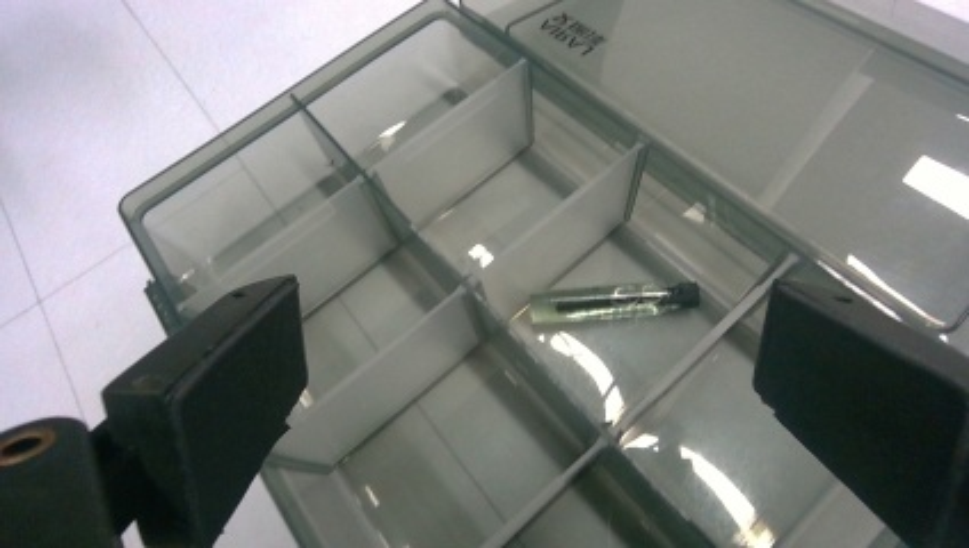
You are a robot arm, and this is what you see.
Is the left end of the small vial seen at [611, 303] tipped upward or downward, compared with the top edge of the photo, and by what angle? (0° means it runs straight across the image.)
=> downward by 4 degrees
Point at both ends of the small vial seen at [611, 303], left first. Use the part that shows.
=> [530, 309] and [699, 296]
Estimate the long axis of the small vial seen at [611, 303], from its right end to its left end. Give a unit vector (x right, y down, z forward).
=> x=-0.99, y=0.09, z=0.12
